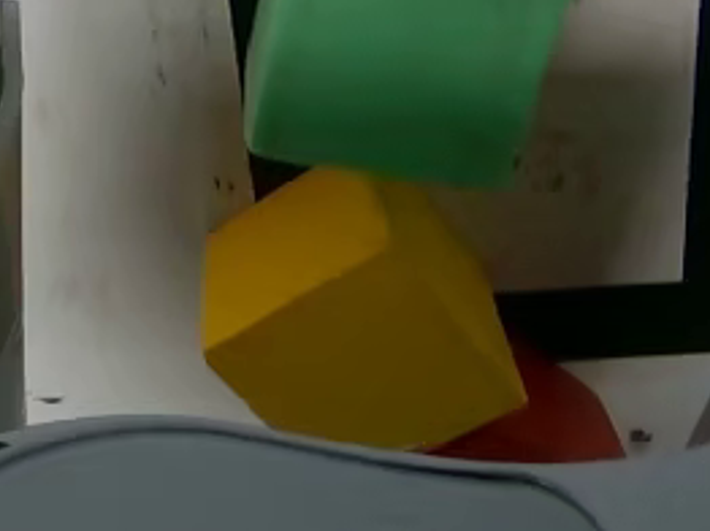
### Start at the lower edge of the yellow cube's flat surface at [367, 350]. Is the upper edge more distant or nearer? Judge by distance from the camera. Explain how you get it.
Normal (right, down, forward): (0.09, 0.53, -0.84)
Result: nearer

